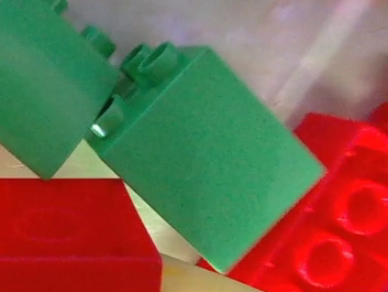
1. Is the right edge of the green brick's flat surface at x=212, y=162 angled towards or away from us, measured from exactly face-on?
away
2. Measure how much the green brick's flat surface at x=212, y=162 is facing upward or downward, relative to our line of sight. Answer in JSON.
{"direction": "down", "degrees": 16}
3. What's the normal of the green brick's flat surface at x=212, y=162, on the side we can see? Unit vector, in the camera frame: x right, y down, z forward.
x=0.40, y=0.22, z=-0.89
